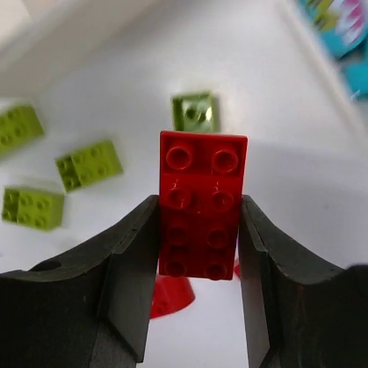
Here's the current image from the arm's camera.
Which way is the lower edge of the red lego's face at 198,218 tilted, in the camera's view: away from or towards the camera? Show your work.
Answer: Normal (right, down, forward): [-0.13, 0.34, -0.93]
Result: away from the camera
